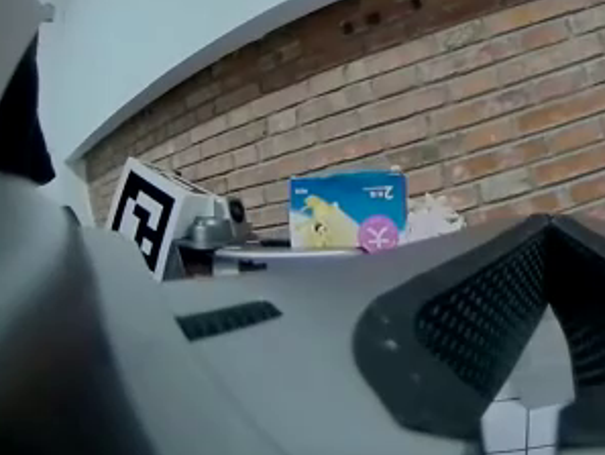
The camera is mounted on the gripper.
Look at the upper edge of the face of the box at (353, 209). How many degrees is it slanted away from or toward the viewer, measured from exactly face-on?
3° toward the viewer
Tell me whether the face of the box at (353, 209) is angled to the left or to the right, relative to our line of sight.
To the left
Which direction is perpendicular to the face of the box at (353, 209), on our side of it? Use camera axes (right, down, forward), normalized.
x=-0.51, y=0.09, z=-0.86
